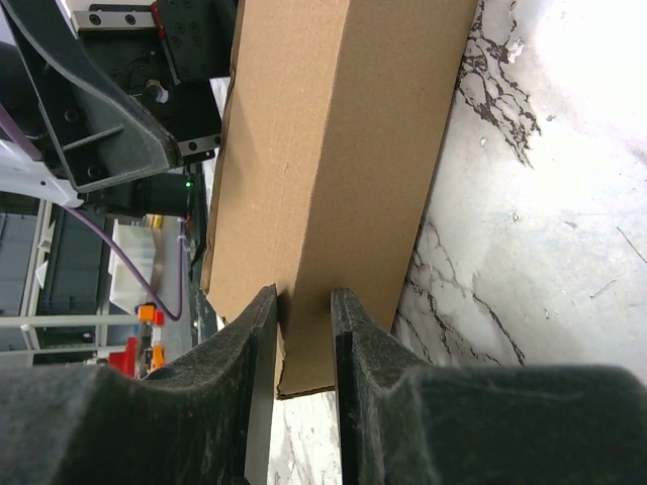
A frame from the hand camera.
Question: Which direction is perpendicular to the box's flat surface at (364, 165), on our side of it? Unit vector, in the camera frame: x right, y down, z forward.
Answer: (0.47, 0.28, -0.84)

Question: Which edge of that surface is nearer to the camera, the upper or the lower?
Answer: upper

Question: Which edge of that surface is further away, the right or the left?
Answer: right

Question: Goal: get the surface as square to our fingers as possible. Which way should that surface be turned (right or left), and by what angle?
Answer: turn it left by 31°

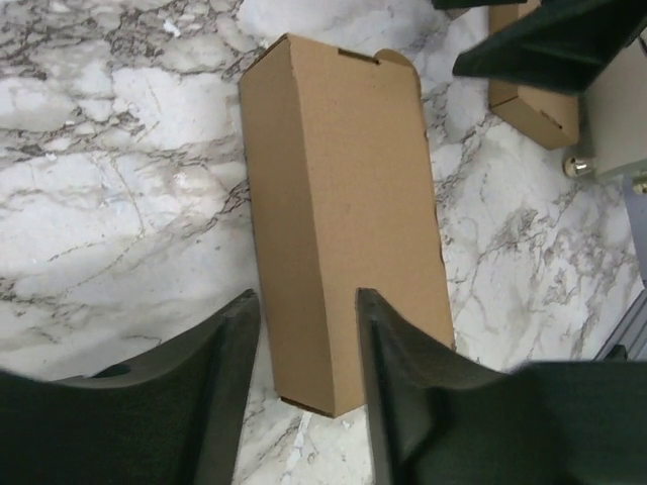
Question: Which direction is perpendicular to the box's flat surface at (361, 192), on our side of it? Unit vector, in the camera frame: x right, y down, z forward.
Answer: (0.58, -0.10, -0.81)

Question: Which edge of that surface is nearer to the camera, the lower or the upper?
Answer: lower

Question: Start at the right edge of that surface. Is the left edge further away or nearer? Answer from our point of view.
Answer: nearer

